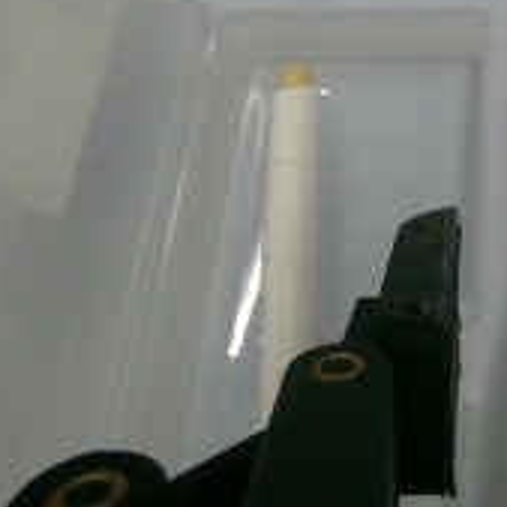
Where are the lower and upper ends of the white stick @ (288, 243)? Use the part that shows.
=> (280, 423) and (297, 66)
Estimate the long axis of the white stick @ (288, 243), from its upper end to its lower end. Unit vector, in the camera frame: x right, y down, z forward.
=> (-0.05, 0.96, -0.27)
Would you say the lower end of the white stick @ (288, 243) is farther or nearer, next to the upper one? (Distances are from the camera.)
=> Nearer.
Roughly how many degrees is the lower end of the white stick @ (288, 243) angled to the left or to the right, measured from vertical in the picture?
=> 3° left.
